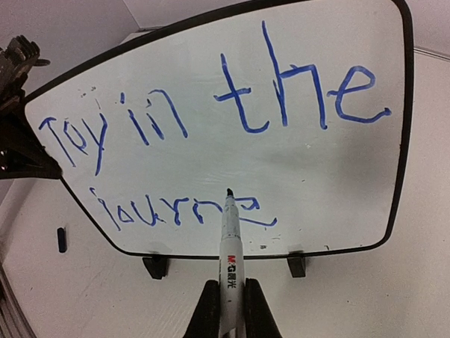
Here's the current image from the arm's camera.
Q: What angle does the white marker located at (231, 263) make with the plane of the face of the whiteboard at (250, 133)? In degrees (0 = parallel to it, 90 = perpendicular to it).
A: 77°
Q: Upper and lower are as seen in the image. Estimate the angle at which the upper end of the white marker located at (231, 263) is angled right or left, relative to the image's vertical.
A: 0°
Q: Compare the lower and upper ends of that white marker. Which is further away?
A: the upper end
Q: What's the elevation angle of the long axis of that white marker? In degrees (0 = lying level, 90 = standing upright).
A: 28°
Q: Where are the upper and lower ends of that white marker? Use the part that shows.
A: (230, 189) and (232, 337)
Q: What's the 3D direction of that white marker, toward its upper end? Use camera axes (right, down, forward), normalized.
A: x=0.02, y=-0.51, z=0.86
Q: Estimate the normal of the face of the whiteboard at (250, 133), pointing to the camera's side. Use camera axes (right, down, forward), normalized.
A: x=-0.21, y=0.61, z=-0.77
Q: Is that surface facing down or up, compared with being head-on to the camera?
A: down
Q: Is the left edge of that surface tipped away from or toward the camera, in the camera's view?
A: away from the camera
